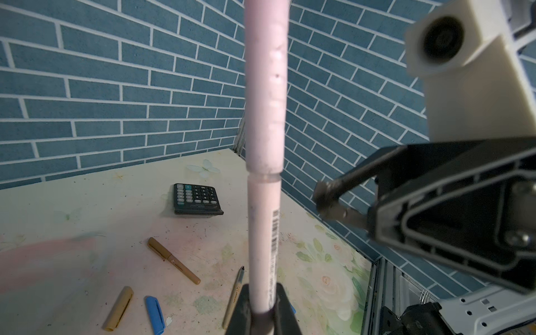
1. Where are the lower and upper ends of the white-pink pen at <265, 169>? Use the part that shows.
<261, 321> and <268, 0>
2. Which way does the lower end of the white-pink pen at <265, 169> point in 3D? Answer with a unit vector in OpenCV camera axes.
x=-0.02, y=0.98, z=0.20
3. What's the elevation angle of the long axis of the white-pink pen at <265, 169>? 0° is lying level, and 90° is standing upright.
63°.
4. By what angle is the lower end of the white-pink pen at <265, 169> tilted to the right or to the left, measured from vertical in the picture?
Left by 1°.
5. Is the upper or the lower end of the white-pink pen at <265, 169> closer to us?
Upper.
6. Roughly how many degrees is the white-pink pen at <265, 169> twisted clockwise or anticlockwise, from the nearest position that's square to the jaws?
Clockwise by 1°.
